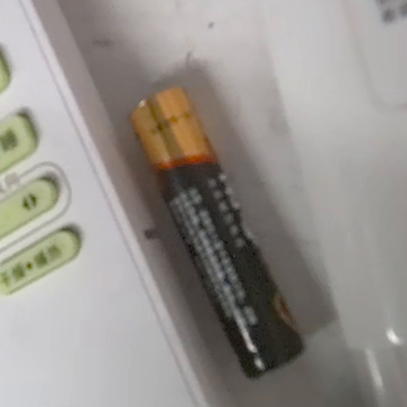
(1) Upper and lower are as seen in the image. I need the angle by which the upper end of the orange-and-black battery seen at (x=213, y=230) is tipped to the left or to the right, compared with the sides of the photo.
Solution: 25° left
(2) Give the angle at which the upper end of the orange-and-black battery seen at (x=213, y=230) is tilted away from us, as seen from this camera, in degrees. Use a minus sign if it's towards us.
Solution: 3
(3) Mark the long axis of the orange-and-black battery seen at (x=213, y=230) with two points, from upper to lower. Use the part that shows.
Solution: (x=151, y=95) and (x=277, y=369)
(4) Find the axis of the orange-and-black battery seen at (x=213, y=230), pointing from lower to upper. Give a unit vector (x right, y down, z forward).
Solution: [-0.44, -0.90, 0.09]
